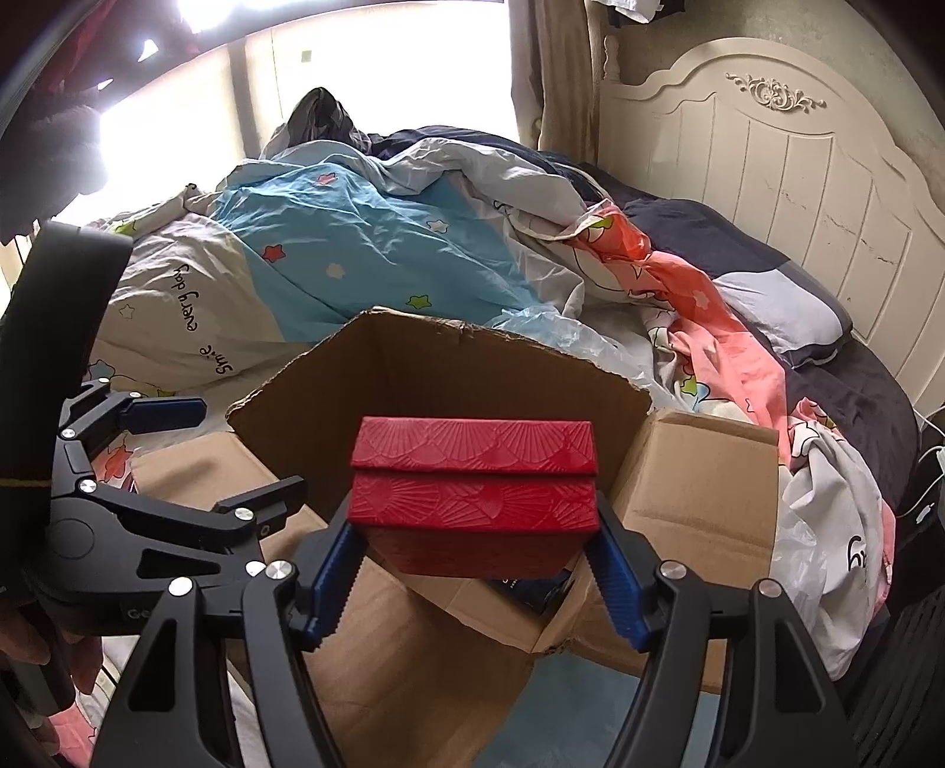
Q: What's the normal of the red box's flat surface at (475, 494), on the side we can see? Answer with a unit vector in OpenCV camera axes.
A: (-0.05, -0.54, -0.84)
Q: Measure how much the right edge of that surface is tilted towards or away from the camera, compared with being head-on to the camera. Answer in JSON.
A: {"direction": "towards", "degrees": 2}
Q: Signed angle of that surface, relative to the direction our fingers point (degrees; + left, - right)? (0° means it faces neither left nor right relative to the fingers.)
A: 4
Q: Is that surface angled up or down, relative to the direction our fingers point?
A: up
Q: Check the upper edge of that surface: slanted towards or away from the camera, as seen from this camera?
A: away
